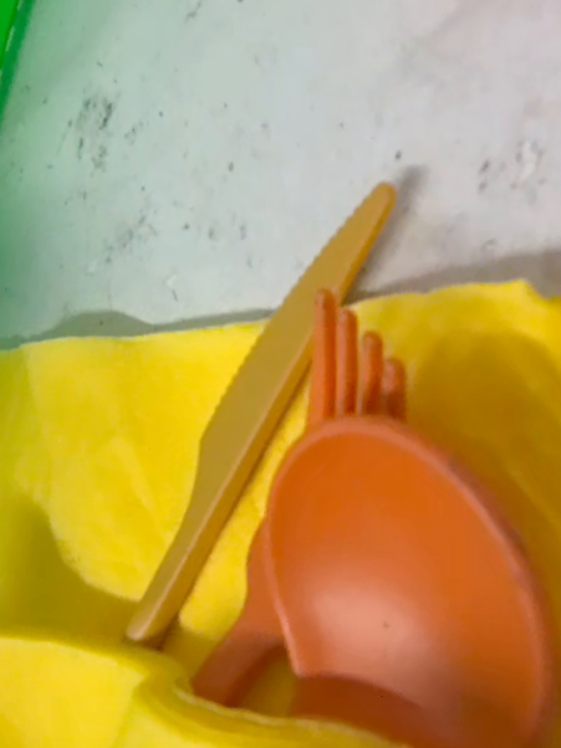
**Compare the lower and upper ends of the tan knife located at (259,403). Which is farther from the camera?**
Lower

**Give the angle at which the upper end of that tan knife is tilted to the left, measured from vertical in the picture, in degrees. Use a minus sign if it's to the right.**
-27

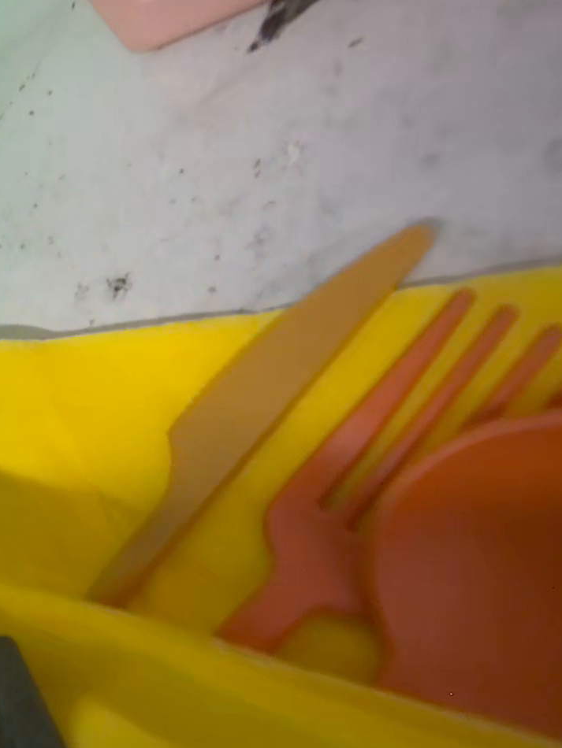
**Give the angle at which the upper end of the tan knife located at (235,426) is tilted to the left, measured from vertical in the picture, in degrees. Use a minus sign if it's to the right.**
-39

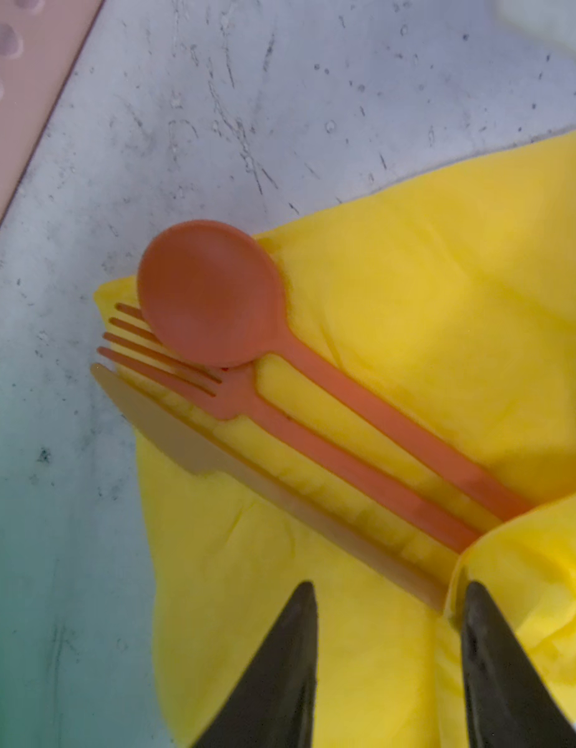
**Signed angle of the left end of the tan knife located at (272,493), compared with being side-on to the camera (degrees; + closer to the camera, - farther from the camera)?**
-21

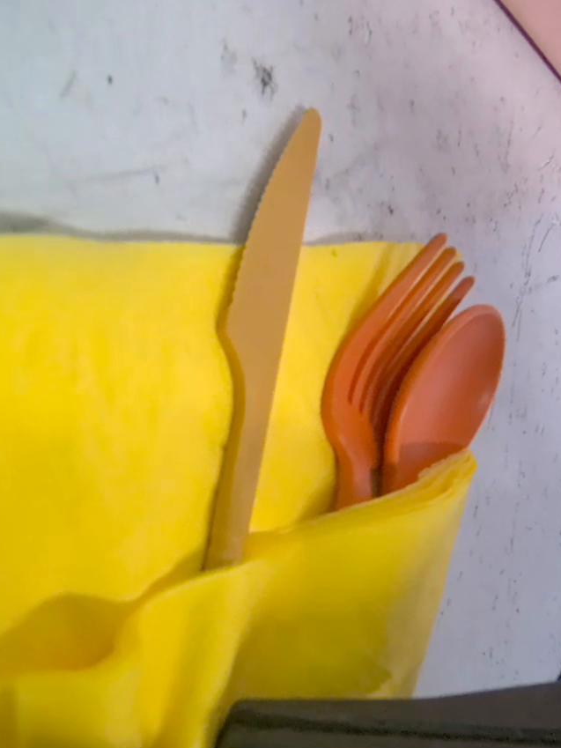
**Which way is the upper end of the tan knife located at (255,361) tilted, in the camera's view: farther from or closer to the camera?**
Farther

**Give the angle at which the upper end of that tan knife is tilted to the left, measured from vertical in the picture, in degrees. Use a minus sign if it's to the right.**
-9

